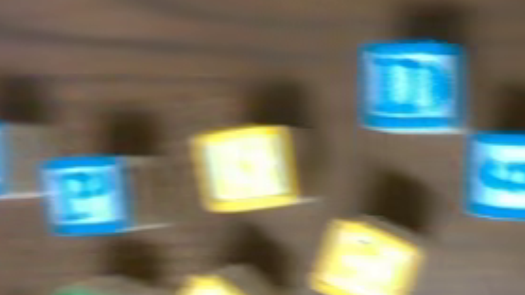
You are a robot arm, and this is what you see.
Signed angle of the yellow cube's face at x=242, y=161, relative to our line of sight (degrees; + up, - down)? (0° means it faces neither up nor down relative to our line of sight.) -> -2
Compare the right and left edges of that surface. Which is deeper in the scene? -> The left edge.
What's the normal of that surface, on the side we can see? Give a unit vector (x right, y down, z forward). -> x=-0.42, y=0.01, z=-0.91
